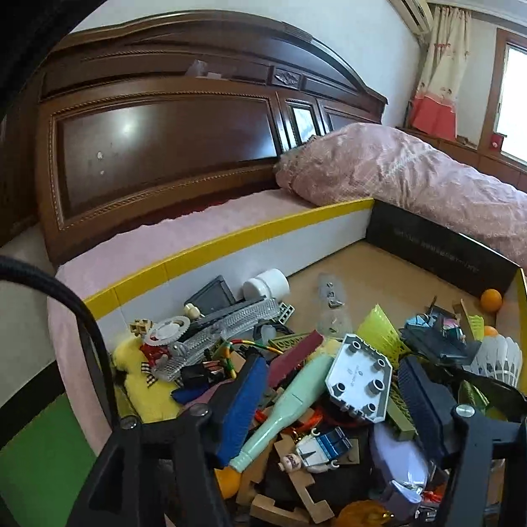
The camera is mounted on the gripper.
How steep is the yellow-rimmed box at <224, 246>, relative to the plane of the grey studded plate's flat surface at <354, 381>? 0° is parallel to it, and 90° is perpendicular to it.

14 degrees.

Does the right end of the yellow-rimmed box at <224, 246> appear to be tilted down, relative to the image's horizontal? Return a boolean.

False

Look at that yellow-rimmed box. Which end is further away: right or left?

The right end.

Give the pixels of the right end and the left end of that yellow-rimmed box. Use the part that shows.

<373, 200> and <86, 309>

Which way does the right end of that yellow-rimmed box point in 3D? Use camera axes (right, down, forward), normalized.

[0.75, -0.33, 0.58]

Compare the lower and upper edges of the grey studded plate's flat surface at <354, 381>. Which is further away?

The upper edge.

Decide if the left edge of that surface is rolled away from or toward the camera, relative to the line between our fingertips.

Toward.

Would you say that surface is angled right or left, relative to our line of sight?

Right.

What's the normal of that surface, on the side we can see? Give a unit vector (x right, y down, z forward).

[0.35, -0.79, -0.49]

